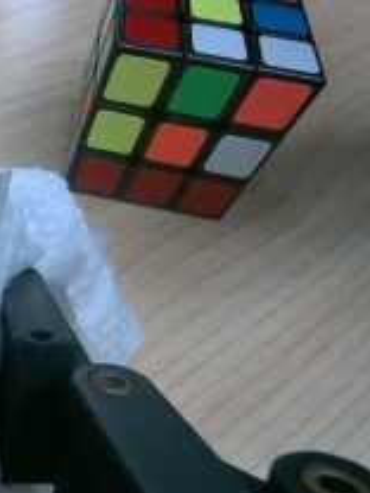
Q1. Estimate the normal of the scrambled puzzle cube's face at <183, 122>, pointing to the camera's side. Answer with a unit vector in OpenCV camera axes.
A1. [0.05, 0.75, -0.66]

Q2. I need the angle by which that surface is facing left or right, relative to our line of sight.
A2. 5° right

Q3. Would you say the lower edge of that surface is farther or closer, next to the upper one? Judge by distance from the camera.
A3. farther

